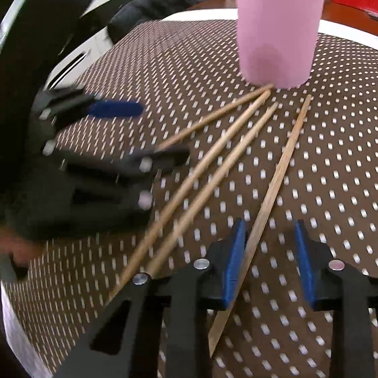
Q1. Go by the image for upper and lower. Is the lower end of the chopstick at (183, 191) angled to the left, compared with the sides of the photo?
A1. yes

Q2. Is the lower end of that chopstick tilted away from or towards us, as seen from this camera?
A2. towards

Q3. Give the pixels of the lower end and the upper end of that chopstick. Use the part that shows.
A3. (112, 300) and (269, 90)

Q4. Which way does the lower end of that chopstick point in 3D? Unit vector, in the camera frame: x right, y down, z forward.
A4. [-0.60, 0.78, -0.17]

